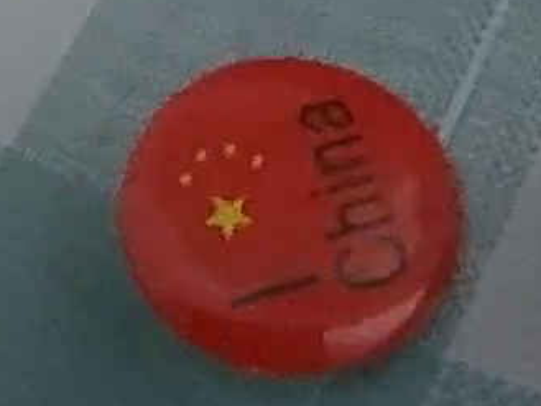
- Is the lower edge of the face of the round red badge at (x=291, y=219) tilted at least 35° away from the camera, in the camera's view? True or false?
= false
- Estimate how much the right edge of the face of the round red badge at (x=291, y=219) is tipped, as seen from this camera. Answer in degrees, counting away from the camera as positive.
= -4
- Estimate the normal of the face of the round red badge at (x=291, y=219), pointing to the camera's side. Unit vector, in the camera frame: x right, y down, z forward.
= x=-0.09, y=-0.35, z=-0.93
